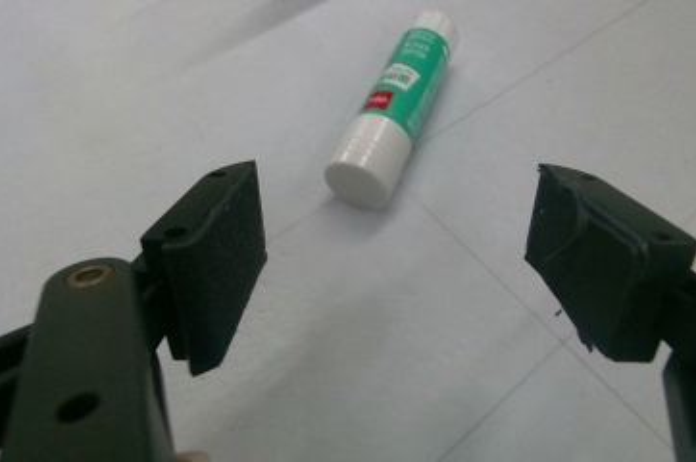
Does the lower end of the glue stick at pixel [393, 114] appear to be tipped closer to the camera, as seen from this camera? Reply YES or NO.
YES
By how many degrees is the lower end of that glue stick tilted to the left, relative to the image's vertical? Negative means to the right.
26
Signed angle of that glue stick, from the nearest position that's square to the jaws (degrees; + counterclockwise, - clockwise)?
-30
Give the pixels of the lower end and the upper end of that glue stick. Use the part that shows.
[349, 202] and [443, 14]
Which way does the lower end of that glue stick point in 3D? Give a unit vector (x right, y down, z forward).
x=-0.40, y=0.82, z=-0.40
